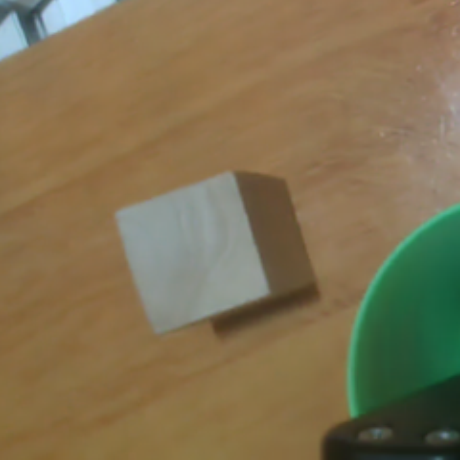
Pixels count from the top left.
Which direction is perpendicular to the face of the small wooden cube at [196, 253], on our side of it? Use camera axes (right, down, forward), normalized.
x=-0.39, y=0.01, z=-0.92
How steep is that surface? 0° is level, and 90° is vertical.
1°
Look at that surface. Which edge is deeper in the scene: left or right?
The left edge
